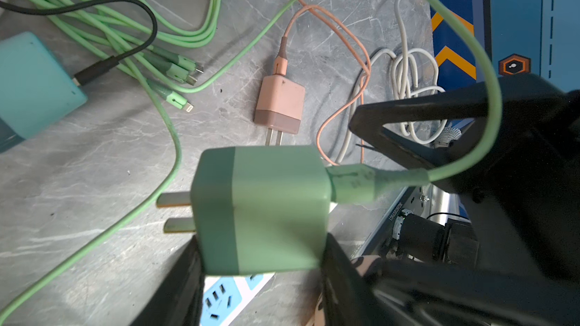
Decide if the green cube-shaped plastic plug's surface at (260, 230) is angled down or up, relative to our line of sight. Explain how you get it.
Normal (right, down, forward): [0.16, 0.56, -0.81]
Result: down
